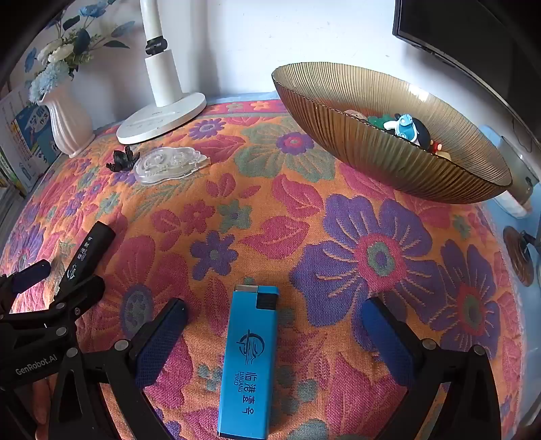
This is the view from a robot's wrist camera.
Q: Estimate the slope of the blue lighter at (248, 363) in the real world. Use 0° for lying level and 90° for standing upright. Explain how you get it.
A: Ends: lower (243, 439); upper (255, 284)
Axis, upper to lower (right, down, forward): (-0.06, 0.78, -0.63)
Up: (-0.03, -0.62, -0.78)
Result: 1°.
